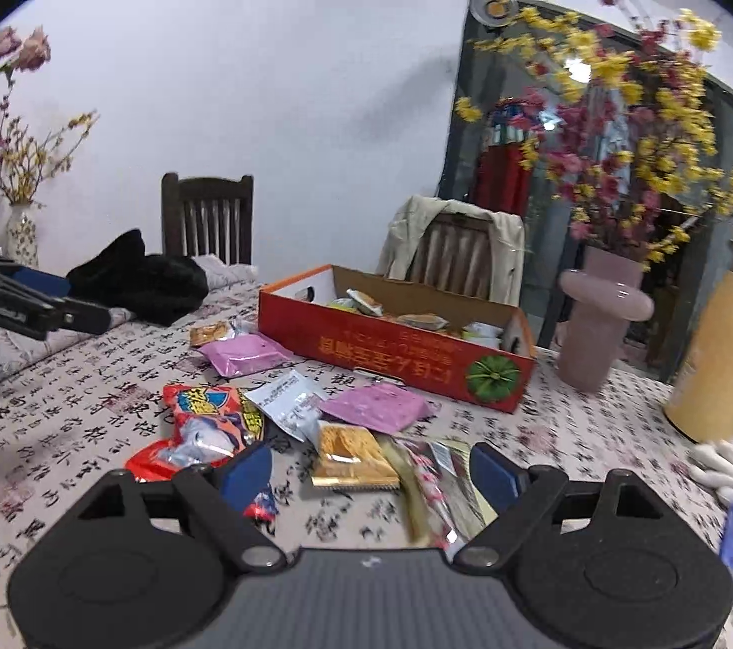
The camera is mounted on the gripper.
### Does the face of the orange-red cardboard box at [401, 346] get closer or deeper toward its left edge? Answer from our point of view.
deeper

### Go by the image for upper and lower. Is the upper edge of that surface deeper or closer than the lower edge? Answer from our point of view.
closer

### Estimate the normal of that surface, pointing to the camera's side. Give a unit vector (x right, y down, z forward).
[-0.31, 0.31, -0.90]

